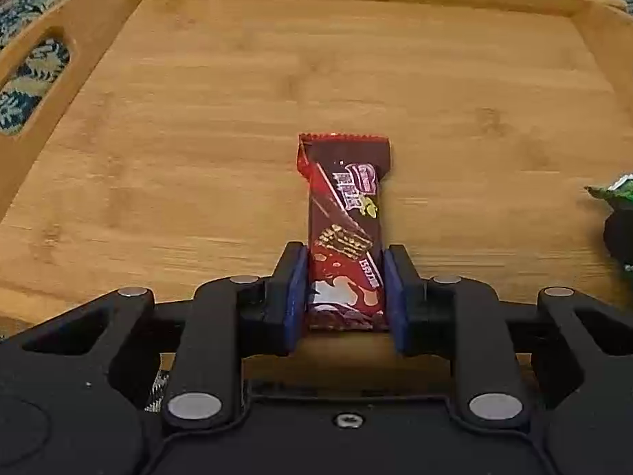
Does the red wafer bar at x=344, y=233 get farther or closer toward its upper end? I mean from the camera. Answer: Farther
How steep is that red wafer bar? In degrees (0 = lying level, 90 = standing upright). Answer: 2°
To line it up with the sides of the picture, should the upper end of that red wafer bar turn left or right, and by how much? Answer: Turn it 1° right
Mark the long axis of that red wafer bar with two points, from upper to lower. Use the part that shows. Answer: x=342, y=132 and x=346, y=332
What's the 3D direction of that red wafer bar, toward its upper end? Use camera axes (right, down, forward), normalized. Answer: (0.02, -0.77, 0.64)
